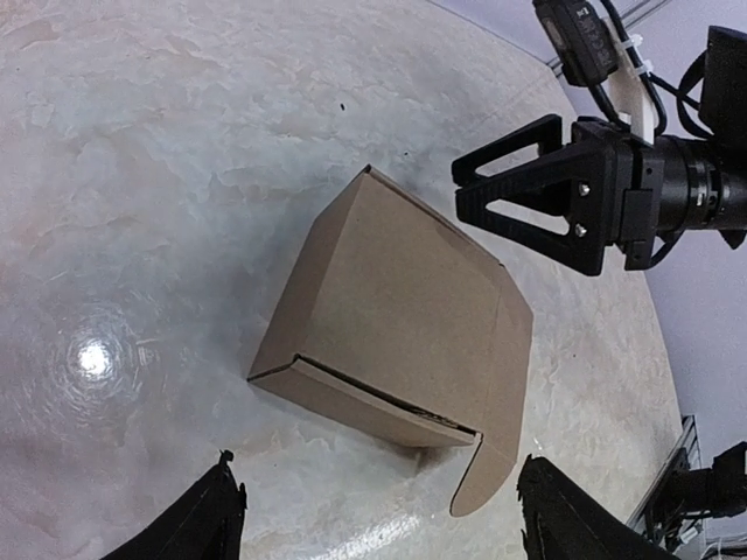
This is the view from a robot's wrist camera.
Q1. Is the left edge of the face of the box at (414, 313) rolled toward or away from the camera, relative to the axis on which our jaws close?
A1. toward

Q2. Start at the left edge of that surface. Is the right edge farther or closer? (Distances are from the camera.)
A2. farther

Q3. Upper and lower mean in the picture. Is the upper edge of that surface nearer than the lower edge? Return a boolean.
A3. false

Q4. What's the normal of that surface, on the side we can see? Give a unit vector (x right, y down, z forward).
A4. (0.54, -0.32, -0.78)

